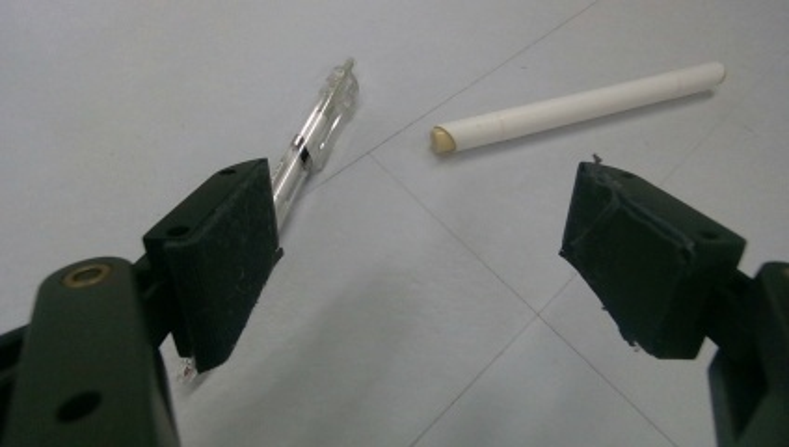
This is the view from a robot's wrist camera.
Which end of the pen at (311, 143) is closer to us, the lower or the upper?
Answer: the lower end
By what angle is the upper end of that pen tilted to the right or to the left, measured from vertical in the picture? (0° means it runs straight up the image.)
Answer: 30° to the right
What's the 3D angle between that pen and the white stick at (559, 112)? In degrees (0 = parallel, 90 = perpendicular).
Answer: 55°
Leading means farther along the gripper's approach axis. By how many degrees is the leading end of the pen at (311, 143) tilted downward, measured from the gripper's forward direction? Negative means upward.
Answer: -39
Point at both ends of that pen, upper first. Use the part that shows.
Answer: (357, 63) and (266, 222)
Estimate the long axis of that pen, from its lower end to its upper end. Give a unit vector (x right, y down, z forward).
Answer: [0.29, -0.80, 0.53]
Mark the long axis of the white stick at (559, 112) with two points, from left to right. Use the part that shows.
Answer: (431, 142) and (725, 74)
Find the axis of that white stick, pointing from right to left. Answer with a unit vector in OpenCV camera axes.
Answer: [-0.95, 0.26, -0.18]
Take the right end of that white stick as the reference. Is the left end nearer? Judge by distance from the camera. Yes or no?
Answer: yes
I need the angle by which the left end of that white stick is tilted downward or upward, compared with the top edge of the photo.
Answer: 13° downward
